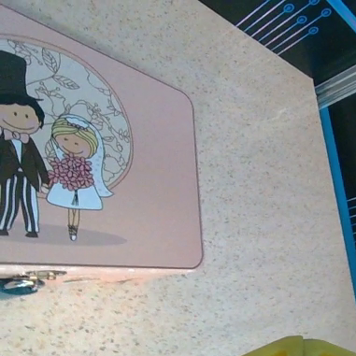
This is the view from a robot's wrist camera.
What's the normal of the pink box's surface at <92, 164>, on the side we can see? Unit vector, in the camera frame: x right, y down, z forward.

x=0.59, y=-0.32, z=-0.75

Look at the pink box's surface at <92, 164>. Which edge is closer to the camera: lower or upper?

Lower.

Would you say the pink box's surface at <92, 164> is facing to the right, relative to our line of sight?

Yes.

